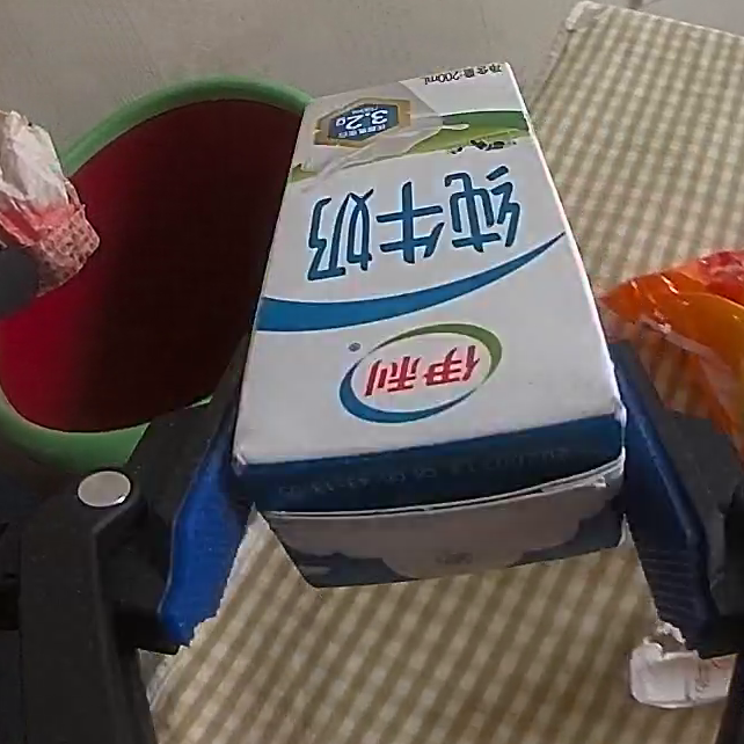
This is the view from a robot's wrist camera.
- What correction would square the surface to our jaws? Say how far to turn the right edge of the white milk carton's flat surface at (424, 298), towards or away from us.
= Turn it away from us by 10 degrees
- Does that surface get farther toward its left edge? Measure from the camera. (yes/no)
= Yes
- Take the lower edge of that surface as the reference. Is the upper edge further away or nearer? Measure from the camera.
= Further away
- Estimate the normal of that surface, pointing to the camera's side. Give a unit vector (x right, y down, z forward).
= x=-0.22, y=-0.64, z=-0.74
